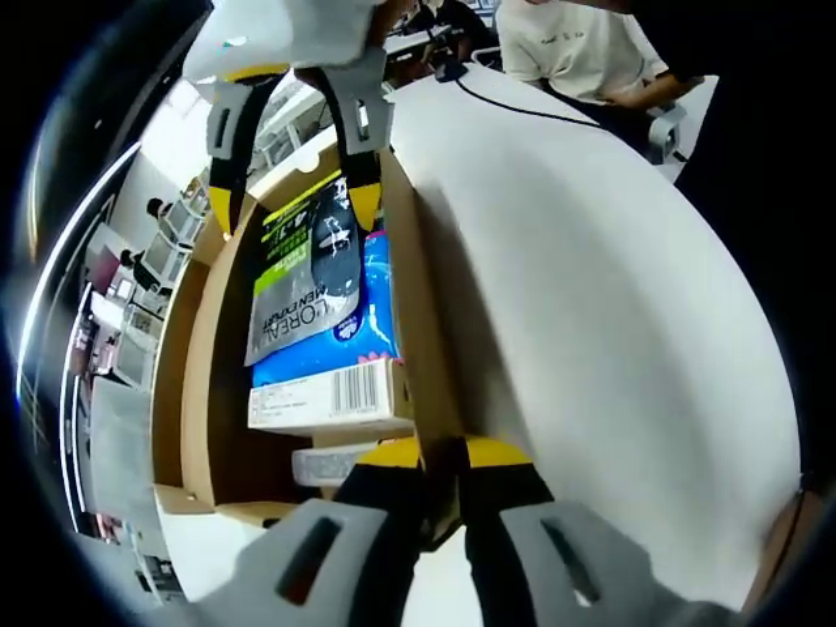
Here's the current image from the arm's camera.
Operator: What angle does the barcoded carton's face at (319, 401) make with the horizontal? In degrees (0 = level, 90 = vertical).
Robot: 1 degree.
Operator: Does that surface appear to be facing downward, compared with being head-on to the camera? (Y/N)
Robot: N
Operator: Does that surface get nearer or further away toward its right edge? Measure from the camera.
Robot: Nearer.
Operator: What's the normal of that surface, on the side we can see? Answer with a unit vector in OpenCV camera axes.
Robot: x=-0.40, y=-0.40, z=-0.83
